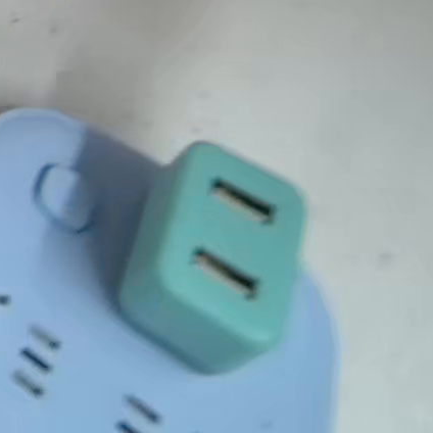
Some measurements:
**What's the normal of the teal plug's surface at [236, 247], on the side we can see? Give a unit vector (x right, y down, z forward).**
[0.29, -0.27, -0.92]

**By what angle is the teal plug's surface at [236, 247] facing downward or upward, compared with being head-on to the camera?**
Up by 15 degrees

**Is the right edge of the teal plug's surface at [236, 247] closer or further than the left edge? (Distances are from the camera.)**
Further

